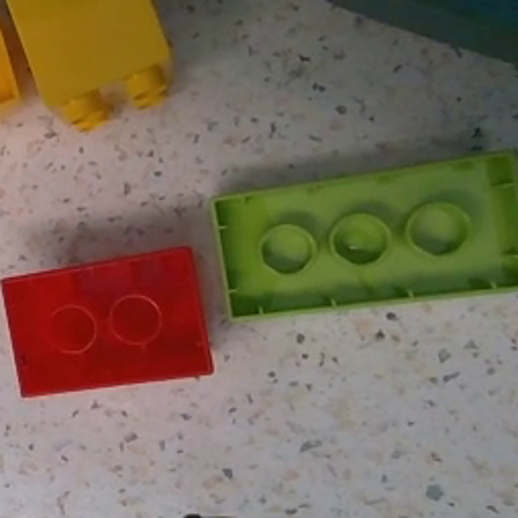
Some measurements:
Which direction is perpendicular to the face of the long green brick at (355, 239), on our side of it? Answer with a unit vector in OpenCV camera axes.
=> x=0.04, y=-0.03, z=-1.00
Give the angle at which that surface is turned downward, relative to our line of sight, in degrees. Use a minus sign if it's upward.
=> -3
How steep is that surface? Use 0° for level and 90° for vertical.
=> 4 deg
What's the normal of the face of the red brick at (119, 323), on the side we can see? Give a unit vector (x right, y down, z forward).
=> x=0.02, y=0.01, z=-1.00
